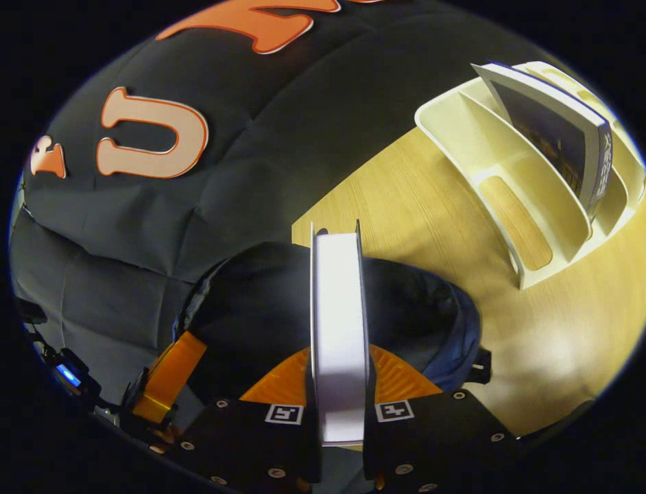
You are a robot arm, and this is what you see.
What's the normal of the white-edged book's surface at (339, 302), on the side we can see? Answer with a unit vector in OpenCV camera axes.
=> (-0.07, -0.46, -0.88)
